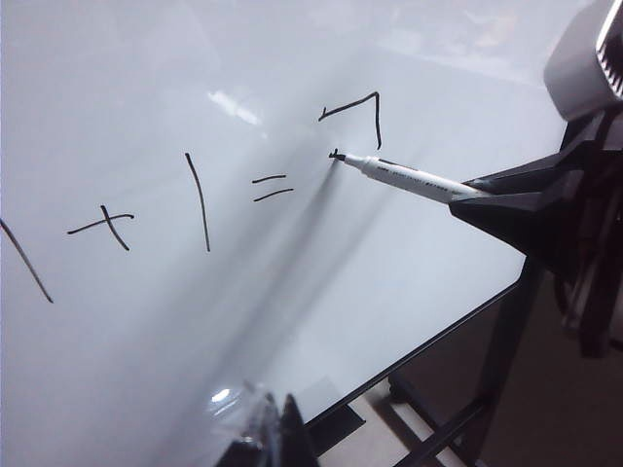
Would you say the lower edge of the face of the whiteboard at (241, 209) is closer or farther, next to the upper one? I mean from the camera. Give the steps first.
Normal (right, down, forward): x=0.56, y=0.47, z=-0.68
Result: Farther

